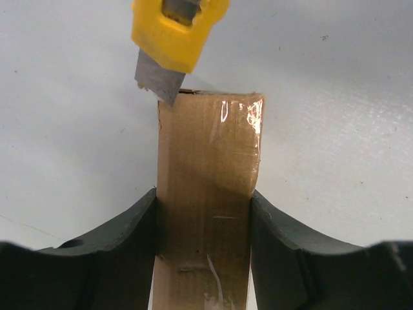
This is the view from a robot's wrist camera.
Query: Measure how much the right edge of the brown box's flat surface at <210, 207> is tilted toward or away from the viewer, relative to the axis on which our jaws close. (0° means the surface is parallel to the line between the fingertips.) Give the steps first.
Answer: Normal (right, down, forward): x=-0.12, y=0.05, z=-0.99
Line between the fingertips: x=1.00, y=-0.01, z=-0.01
Result: 6 deg toward
